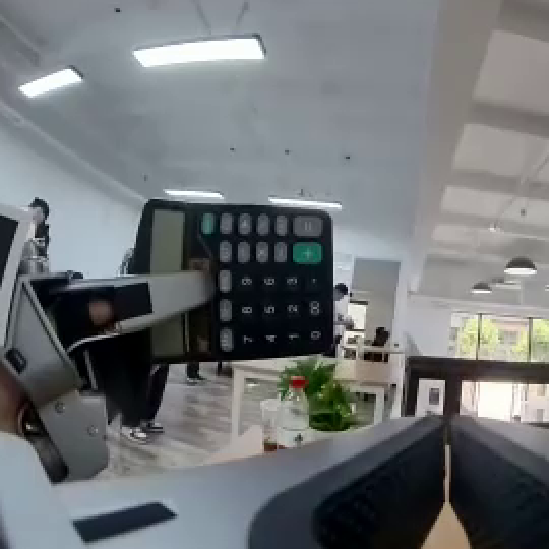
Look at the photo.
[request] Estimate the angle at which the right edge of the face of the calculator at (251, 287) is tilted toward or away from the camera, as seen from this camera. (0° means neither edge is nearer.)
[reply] 5° toward the camera
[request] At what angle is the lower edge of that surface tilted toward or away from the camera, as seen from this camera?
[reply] 1° toward the camera
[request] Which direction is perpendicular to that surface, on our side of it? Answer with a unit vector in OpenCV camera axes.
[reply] x=-0.02, y=-0.05, z=-1.00
